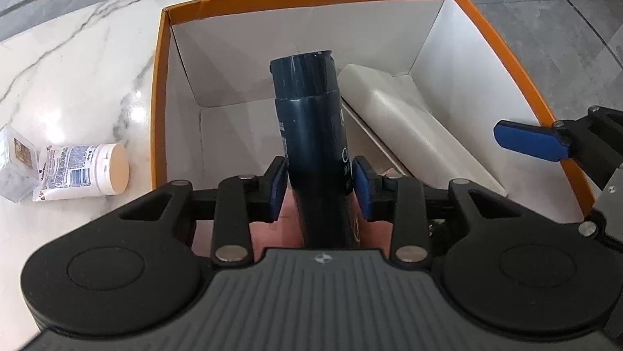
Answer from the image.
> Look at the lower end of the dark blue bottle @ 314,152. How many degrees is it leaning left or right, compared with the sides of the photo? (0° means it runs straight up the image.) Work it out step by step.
Ends: lower 328,251; upper 302,53
Result: right by 8 degrees
